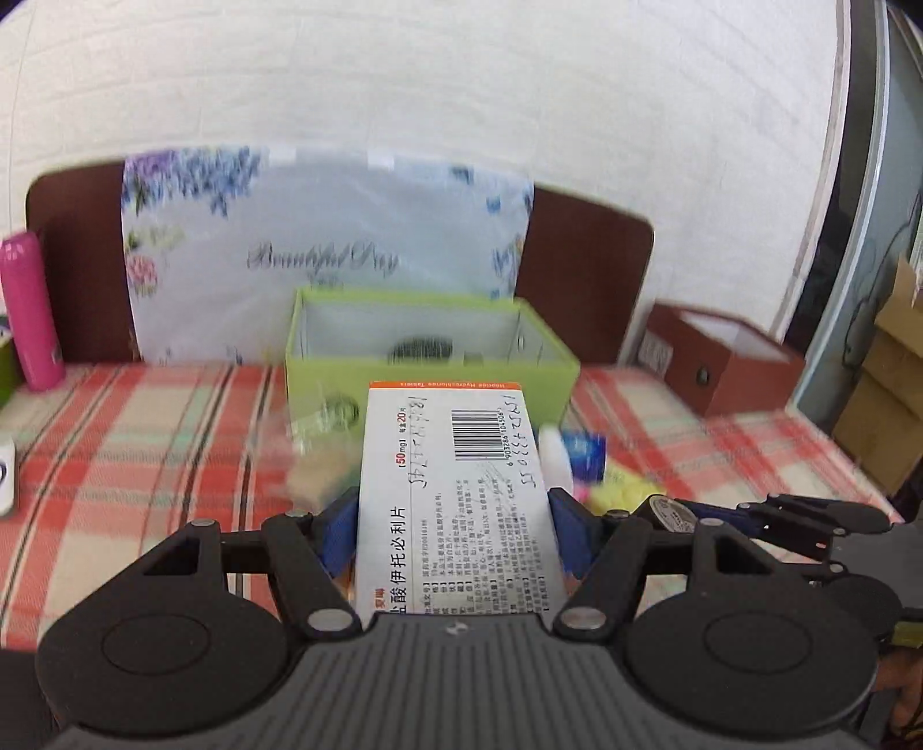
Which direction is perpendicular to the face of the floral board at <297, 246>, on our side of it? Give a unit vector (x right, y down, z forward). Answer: x=0.29, y=0.50, z=-0.81
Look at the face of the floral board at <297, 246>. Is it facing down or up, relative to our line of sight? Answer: down
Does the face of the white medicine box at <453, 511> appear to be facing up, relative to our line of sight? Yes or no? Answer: yes
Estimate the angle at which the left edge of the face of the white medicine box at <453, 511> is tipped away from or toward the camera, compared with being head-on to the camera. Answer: toward by 4 deg
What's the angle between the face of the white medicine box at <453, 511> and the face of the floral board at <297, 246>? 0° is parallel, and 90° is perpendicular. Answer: 82 deg
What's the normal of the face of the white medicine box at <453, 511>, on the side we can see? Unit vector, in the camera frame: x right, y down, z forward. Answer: x=0.07, y=-0.78, z=-0.62
